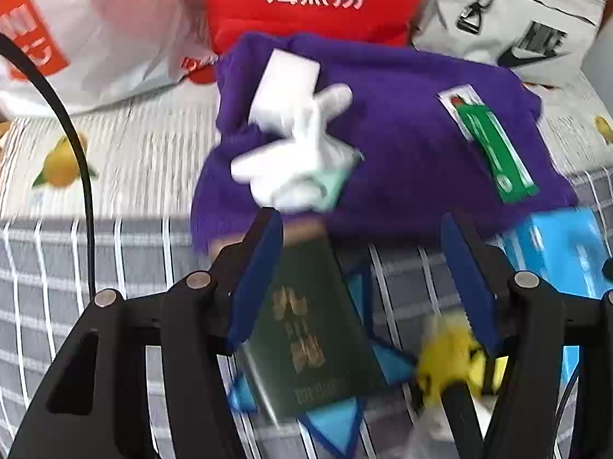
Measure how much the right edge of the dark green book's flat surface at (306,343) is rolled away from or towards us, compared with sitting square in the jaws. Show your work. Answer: Normal (right, down, forward): [0.07, -0.29, -0.95]
Line between the fingertips: [0.99, 0.03, -0.15]
Result: away by 12 deg
